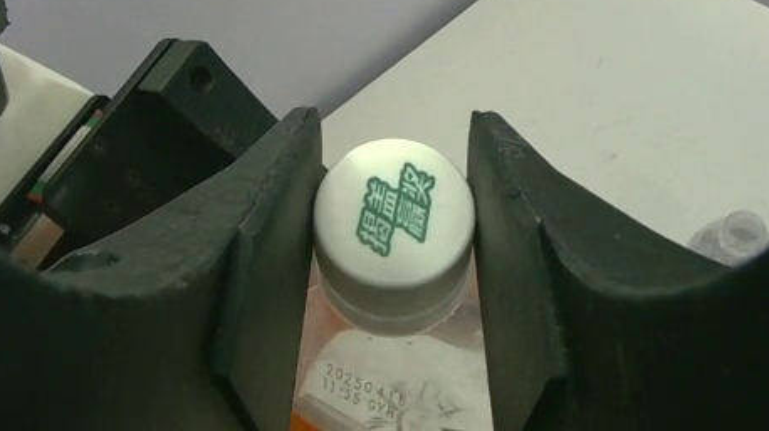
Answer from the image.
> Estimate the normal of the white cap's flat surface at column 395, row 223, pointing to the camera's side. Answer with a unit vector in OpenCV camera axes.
[-0.04, -0.46, -0.89]
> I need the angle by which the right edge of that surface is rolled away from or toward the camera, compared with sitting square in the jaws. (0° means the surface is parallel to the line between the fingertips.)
1 degree toward the camera.
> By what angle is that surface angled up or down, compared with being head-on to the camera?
27 degrees up.
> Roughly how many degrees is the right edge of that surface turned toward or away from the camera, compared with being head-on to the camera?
2 degrees toward the camera.
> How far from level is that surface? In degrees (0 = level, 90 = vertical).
11 degrees.
